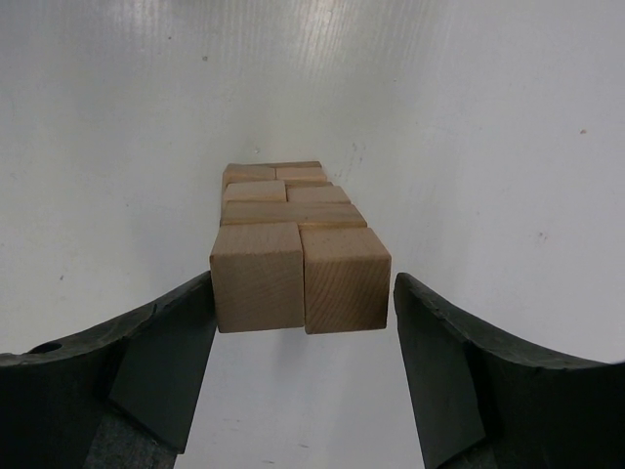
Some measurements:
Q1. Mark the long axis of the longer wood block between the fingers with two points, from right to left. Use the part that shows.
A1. (367,216) and (222,212)

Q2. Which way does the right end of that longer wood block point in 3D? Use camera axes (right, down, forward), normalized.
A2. (1.00, 0.03, -0.04)

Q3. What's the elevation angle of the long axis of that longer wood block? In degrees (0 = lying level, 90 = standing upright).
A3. 8°

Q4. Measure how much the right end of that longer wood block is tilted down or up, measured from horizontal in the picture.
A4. 2° down

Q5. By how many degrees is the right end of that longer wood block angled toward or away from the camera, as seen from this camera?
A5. 5° toward

